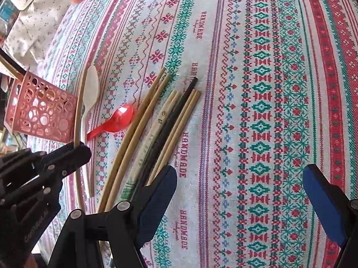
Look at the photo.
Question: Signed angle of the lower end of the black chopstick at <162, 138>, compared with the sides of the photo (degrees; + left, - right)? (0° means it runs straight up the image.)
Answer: 27

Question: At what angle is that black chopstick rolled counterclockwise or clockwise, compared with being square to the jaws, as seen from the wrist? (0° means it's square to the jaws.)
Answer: Clockwise by 30 degrees

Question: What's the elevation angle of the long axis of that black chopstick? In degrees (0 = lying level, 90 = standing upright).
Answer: 1 degree

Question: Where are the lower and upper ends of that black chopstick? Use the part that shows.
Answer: <132, 200> and <196, 77>

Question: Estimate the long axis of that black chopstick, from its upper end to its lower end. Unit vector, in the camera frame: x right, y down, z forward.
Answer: x=-0.48, y=0.87, z=0.06

